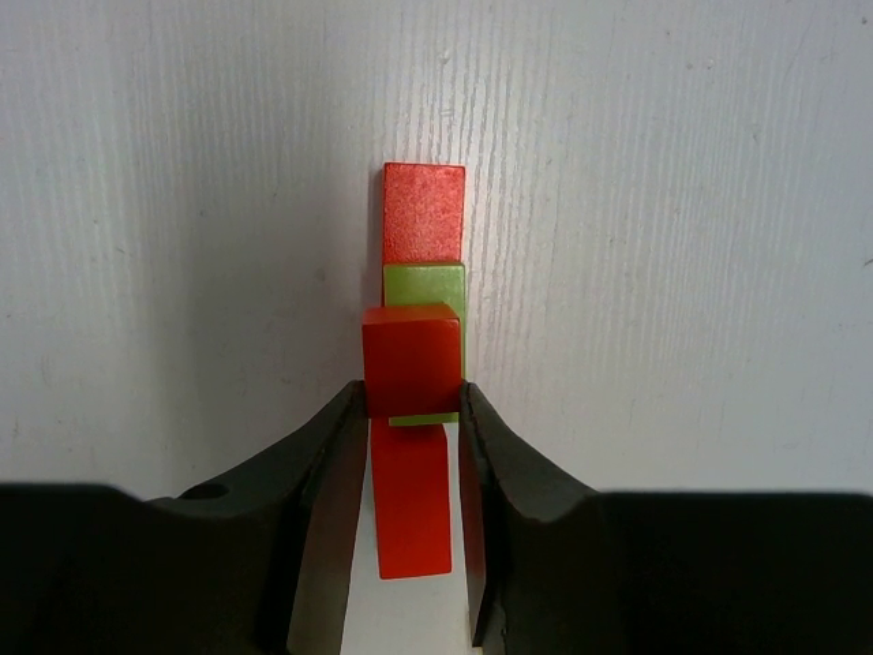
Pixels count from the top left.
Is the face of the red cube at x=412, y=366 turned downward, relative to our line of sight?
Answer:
Yes
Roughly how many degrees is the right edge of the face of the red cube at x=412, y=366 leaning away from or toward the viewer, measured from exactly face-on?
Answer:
4° away
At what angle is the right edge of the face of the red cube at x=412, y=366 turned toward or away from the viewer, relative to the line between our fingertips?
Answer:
6° away
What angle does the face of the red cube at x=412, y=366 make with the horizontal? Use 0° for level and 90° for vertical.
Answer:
1°
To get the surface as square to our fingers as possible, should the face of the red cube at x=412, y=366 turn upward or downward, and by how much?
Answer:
Turn it 37° down
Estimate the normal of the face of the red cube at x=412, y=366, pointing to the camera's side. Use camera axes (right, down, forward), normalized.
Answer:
(0.10, 0.22, -0.97)
